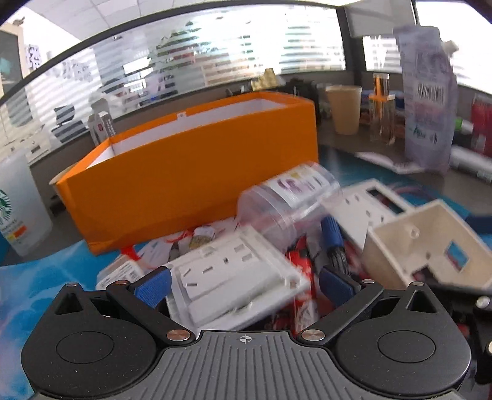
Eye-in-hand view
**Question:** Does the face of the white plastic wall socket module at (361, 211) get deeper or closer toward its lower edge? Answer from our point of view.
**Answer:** Closer.

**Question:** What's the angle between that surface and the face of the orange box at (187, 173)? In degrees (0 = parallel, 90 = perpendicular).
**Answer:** 89°.

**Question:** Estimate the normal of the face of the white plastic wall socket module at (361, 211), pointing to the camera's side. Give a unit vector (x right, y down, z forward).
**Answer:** [-0.20, -0.82, -0.53]

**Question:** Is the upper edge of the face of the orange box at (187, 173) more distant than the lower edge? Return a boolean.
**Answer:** False

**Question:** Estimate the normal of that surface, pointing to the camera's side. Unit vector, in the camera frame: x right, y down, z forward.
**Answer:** [0.25, 0.47, -0.85]

